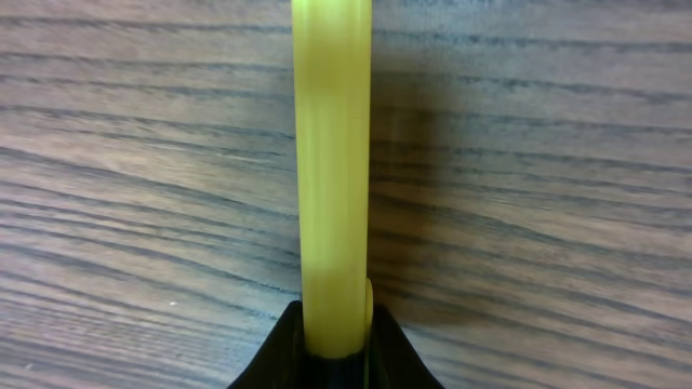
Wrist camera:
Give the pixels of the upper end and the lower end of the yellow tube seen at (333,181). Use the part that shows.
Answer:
(333,0) and (333,358)
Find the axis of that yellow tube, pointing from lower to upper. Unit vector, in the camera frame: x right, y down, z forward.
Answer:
(0.01, -0.97, -0.25)
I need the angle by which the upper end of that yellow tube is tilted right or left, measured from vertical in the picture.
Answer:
0°
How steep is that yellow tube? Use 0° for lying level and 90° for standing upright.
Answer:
0°
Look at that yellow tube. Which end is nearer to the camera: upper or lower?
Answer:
upper
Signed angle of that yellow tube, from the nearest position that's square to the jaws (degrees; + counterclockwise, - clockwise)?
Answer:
0
